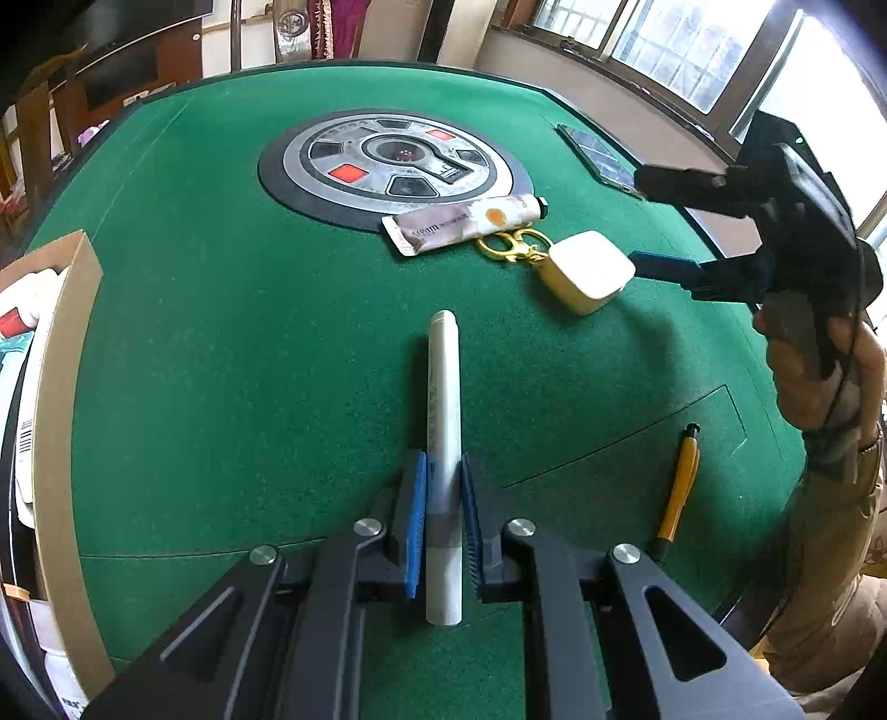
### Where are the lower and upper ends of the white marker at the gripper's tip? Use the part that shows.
(444, 626) and (442, 310)

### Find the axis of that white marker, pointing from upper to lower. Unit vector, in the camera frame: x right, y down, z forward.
(0.01, 0.84, -0.54)

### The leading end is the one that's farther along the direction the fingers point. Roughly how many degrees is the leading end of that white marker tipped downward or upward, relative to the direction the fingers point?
upward by 44°

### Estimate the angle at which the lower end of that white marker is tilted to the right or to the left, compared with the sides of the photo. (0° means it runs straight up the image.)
0°

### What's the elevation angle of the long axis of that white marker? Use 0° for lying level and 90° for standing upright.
2°

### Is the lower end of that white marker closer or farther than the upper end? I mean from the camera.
closer

